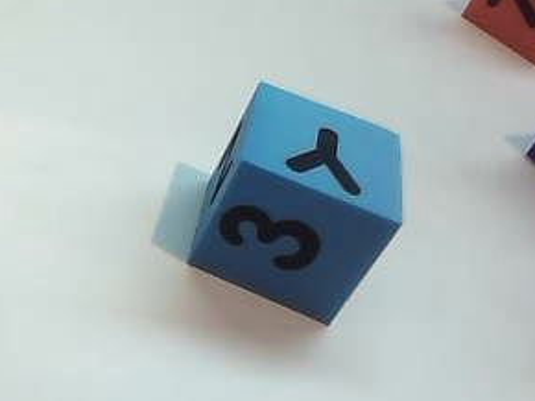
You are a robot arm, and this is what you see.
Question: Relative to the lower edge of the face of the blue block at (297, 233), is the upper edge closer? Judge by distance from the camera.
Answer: Yep

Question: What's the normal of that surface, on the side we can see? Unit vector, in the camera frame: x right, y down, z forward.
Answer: (-0.11, 0.60, -0.79)

